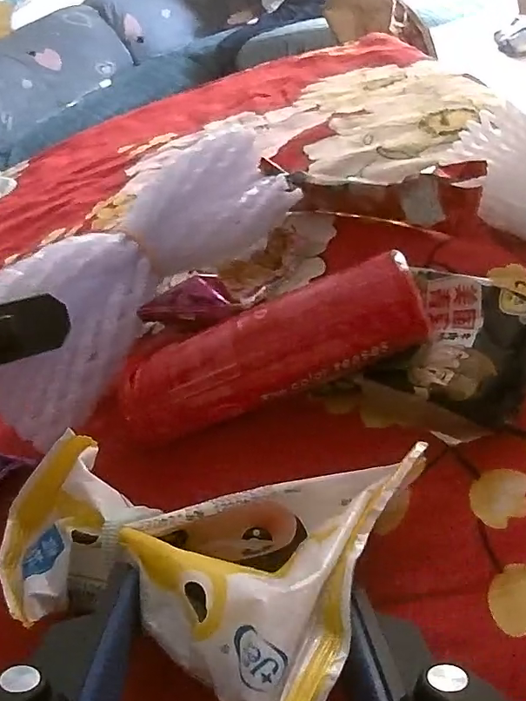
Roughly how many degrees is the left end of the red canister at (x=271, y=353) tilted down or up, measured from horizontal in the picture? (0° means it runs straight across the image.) 23 degrees down
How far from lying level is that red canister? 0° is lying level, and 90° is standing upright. 8 degrees
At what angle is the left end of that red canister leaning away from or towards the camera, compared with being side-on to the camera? 12 degrees away
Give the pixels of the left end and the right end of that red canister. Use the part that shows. (x=124, y=418) and (x=419, y=292)
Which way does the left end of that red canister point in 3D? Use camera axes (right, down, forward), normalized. (-0.90, 0.40, 0.20)
